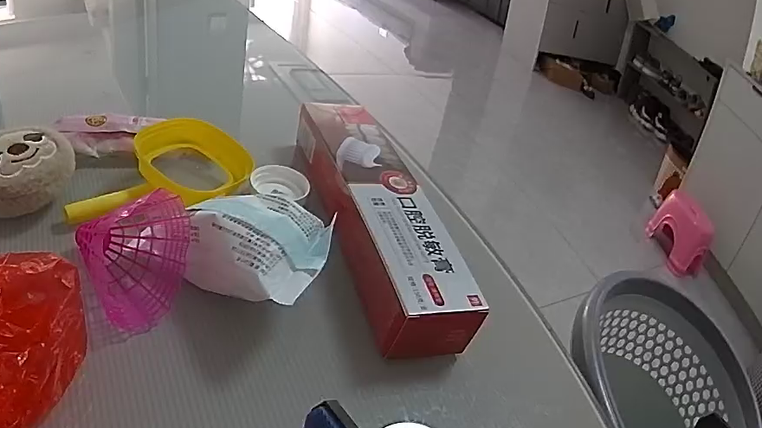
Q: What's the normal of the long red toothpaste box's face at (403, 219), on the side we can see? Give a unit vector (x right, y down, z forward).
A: x=0.27, y=-0.78, z=-0.57
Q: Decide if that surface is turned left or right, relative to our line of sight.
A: Right
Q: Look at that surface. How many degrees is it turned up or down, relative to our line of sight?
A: Up by 54°
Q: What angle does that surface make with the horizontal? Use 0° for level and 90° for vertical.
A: 1°
